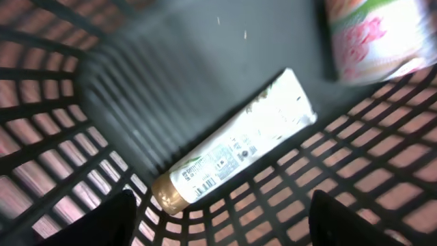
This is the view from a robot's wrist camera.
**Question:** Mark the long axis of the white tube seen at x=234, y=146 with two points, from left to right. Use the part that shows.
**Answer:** x=159, y=204 and x=308, y=88

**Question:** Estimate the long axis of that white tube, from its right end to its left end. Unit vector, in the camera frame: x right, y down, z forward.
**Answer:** (-0.79, 0.61, -0.06)

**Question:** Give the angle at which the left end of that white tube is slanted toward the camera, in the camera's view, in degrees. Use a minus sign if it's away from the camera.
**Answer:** 3

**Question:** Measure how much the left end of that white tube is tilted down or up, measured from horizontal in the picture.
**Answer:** Down by 38 degrees.

